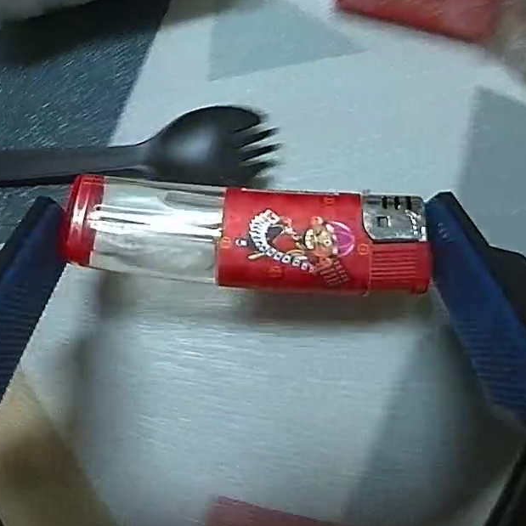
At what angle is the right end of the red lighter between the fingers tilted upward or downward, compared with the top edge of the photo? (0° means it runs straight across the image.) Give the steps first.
Ends: right x=432, y=247; left x=65, y=218
Result: down by 5 degrees

